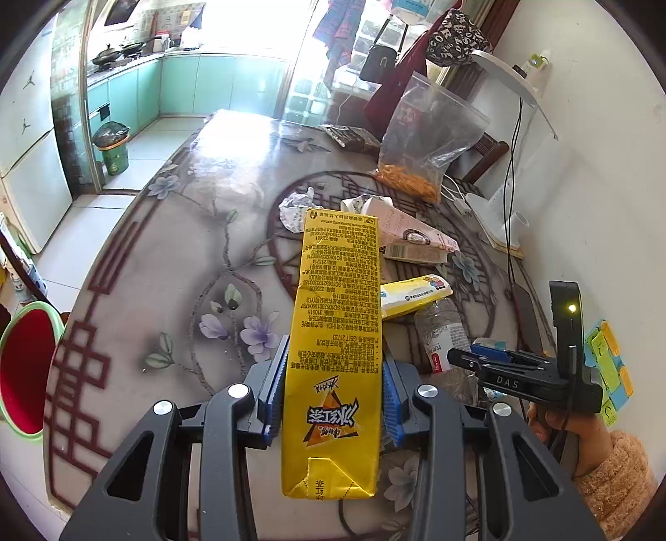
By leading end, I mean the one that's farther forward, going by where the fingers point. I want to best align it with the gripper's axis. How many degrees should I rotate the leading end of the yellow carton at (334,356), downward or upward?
turn it down by 50°
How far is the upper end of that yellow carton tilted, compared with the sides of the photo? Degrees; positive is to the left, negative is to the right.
-2
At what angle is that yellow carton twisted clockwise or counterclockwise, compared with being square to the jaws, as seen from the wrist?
CW by 3°
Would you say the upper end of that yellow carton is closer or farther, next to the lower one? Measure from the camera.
farther
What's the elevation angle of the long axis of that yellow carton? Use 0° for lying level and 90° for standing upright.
12°
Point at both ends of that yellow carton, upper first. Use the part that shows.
(338,209) and (328,500)
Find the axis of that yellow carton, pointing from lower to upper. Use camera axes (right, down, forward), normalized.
x=0.03, y=-0.89, z=0.45
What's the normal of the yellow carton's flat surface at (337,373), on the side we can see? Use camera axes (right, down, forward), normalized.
x=0.10, y=-0.45, z=-0.89
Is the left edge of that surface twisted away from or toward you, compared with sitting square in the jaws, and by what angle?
toward by 5°
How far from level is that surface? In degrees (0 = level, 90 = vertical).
17°
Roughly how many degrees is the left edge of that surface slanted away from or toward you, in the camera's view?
toward by 7°
